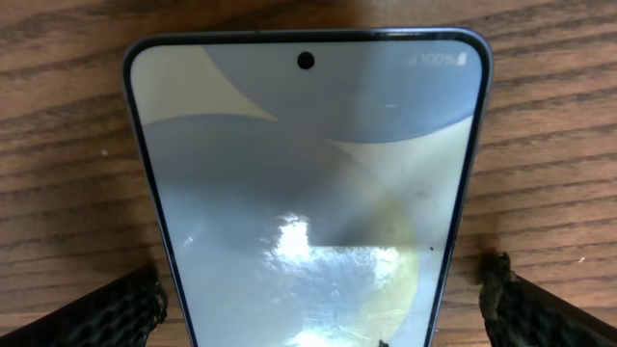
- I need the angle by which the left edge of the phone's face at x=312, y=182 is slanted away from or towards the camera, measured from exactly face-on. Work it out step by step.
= Normal (right, down, forward): (0.01, 0.42, -0.91)
Result: towards by 2 degrees
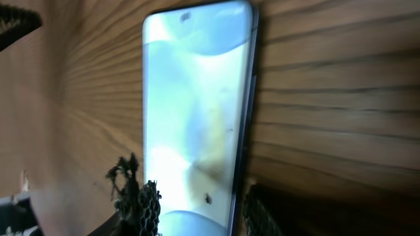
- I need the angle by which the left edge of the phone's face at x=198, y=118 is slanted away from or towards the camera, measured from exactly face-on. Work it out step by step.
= Normal (right, down, forward): (-0.64, 0.12, -0.76)
Result: away by 43 degrees
